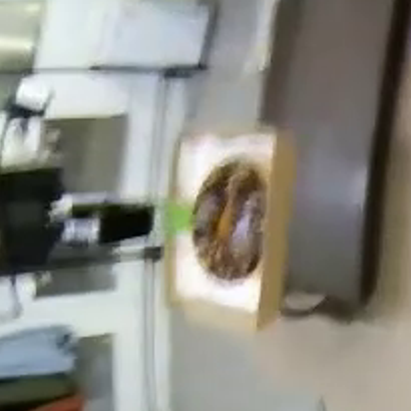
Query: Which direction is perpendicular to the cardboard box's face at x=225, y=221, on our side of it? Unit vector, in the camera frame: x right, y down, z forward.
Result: x=-0.82, y=-0.09, z=-0.56
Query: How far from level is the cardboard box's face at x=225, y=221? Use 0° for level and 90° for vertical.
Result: 16°.
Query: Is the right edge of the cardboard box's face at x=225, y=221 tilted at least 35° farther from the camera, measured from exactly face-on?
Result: No.
